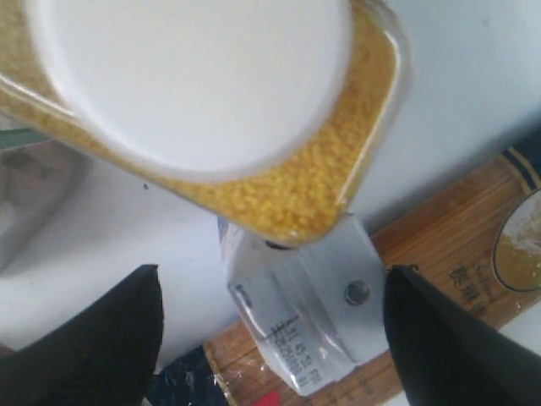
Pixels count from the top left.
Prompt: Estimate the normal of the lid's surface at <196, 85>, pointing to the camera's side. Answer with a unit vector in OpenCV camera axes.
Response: [0.16, 0.17, -0.97]

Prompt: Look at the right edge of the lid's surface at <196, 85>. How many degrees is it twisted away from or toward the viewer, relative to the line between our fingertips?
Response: 9 degrees away

